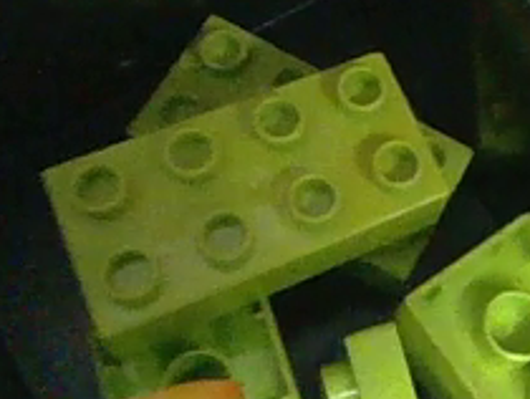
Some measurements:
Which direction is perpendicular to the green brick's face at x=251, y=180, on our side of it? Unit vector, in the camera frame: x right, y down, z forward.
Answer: [0.02, -0.25, -0.97]
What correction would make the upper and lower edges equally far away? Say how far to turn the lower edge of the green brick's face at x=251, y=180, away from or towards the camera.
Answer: Turn it away from the camera by 16°
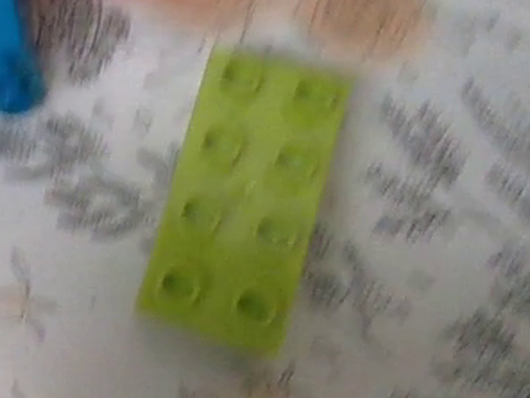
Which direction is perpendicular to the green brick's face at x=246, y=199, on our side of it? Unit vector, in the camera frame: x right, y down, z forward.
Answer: [0.14, -0.24, -0.96]
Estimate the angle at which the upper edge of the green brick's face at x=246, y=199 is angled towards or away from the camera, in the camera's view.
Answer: Away from the camera by 14°
